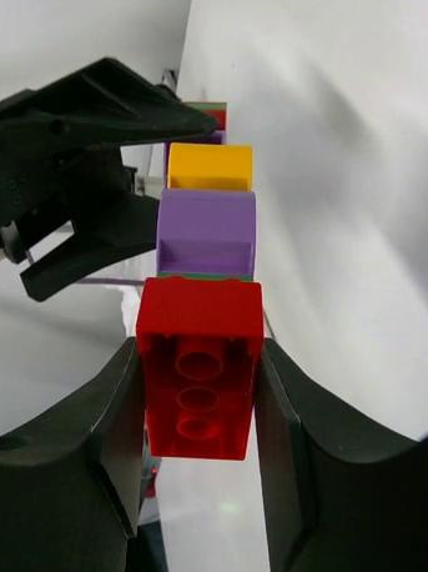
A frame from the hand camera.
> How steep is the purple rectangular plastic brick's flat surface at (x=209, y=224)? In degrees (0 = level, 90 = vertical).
74°.
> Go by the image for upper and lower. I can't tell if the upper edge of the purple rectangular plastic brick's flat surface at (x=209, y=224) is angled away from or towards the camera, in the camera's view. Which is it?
Away.
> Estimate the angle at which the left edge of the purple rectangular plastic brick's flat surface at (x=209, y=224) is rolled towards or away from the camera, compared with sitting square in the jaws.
0°.
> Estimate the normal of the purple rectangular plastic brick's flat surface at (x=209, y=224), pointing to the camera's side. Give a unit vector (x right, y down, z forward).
[0.02, -0.39, -0.92]
